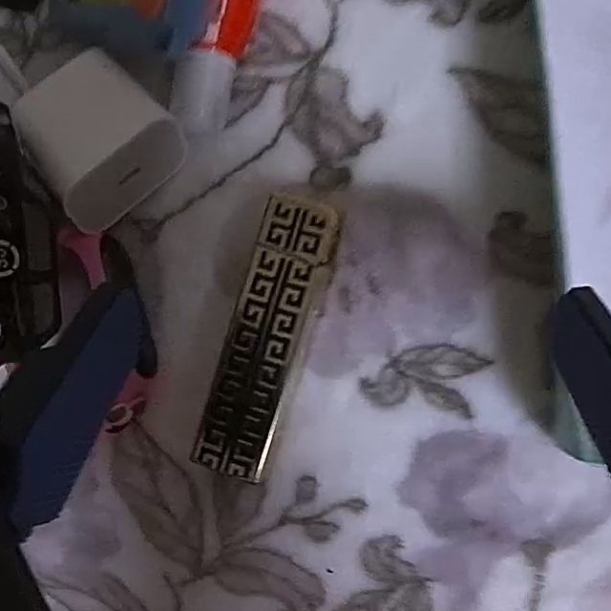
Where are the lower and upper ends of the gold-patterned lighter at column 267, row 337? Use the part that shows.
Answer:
column 223, row 475 and column 310, row 199
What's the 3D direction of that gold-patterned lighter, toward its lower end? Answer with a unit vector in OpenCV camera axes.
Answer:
x=-0.30, y=0.96, z=0.01
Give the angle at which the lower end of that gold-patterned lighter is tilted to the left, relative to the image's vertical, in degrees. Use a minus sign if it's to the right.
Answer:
17
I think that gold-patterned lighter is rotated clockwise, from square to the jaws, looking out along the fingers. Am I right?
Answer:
Yes.
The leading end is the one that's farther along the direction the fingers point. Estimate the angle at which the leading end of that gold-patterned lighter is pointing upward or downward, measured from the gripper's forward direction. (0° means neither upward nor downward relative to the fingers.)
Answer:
Upward by 57 degrees.
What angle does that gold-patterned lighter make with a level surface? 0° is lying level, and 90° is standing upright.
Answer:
0 degrees.
